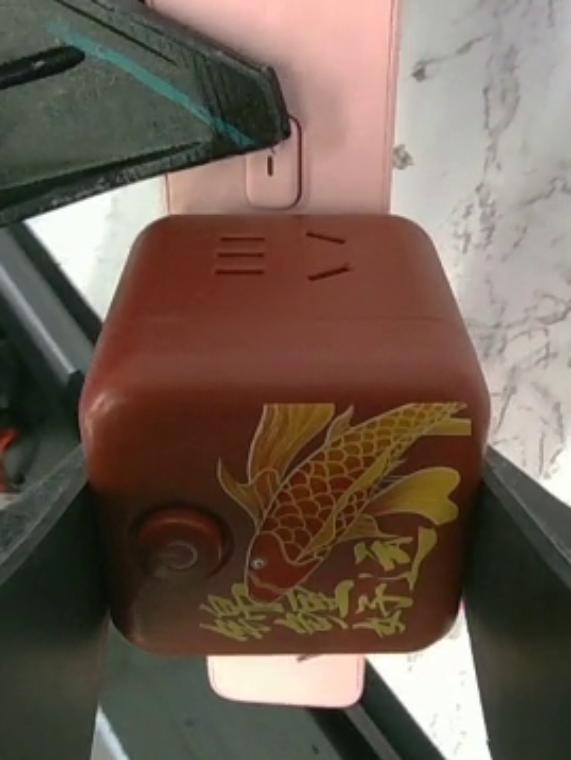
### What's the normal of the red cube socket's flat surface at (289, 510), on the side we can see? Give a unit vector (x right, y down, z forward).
[-0.01, 0.49, -0.87]

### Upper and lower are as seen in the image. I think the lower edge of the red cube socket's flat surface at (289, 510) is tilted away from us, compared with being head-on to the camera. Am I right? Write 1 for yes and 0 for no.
1

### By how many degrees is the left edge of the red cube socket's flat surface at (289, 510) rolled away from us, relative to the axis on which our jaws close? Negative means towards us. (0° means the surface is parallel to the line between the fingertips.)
0

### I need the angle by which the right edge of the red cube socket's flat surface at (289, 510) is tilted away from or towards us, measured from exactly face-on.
0 deg

